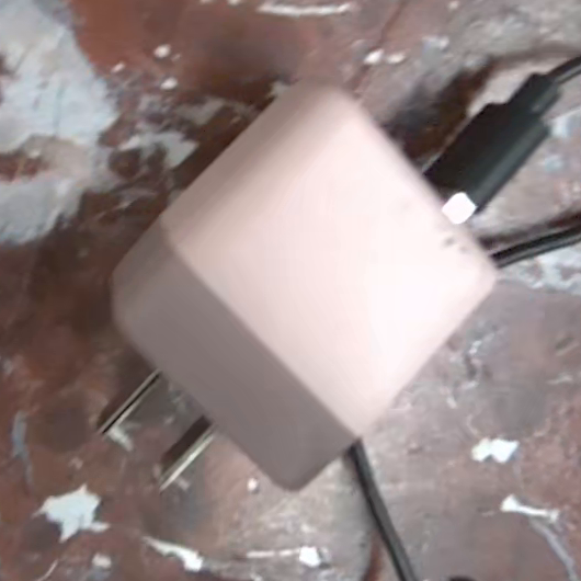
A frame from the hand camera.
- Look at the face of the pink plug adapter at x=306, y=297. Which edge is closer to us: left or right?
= left
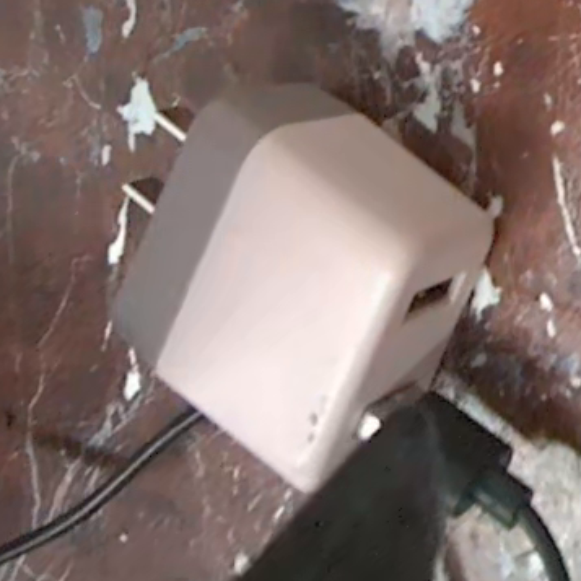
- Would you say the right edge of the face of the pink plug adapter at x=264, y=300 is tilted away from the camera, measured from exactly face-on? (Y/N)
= N
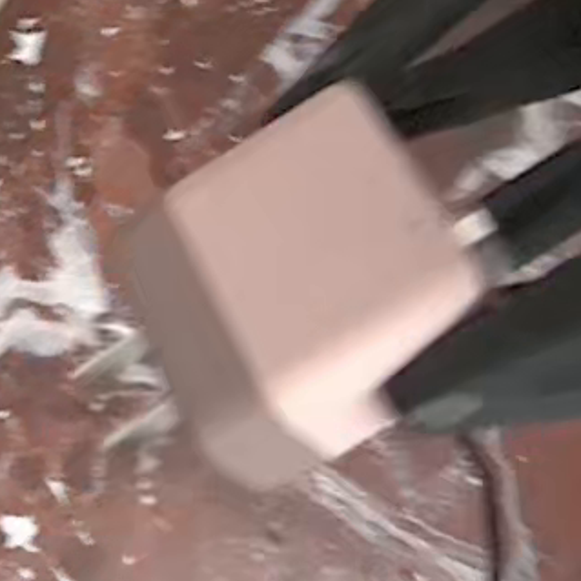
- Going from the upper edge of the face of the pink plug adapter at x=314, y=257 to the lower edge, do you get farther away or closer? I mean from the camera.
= closer
